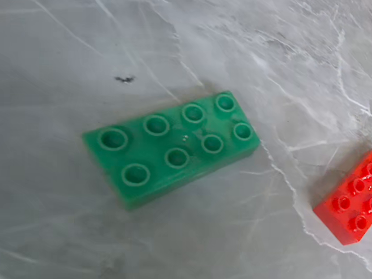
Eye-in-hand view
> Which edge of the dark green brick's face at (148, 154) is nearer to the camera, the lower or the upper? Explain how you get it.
Normal (right, down, forward): [0.11, -0.36, -0.93]
Result: Lower
